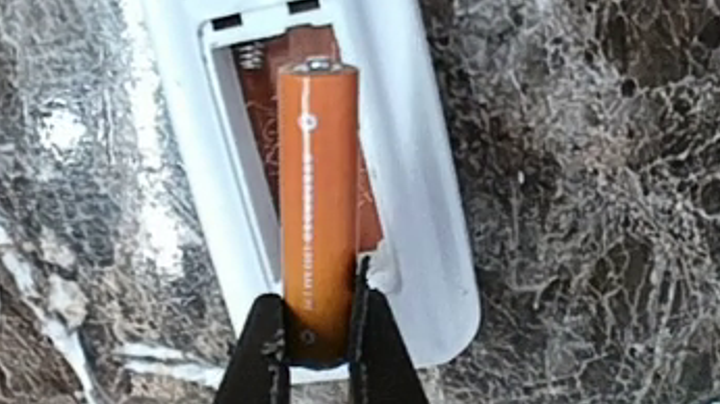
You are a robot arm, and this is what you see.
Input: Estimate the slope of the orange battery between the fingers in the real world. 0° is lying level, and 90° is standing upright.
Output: 4°
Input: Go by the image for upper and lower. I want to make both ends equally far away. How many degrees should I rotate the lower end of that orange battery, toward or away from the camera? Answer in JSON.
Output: {"turn": "toward", "degrees": 21}
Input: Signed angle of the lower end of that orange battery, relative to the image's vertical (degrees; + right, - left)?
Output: 0
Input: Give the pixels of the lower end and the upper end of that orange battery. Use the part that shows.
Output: 320,365 and 318,57
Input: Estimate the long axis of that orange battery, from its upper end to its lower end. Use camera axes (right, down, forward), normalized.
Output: [0.00, 0.95, 0.32]
